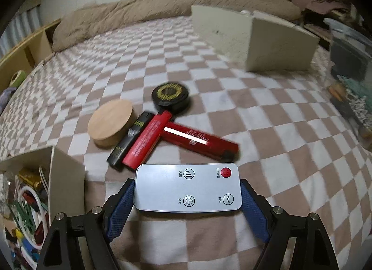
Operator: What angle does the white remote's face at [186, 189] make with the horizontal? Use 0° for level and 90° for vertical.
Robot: 6°
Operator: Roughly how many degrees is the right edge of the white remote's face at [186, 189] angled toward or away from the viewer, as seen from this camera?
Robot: toward the viewer by 2°
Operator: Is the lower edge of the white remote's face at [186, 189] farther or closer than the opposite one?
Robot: closer
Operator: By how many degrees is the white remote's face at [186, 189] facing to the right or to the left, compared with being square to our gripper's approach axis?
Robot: to the left by 2°
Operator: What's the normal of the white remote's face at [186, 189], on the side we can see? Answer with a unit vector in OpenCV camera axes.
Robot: (-0.03, -0.54, -0.84)
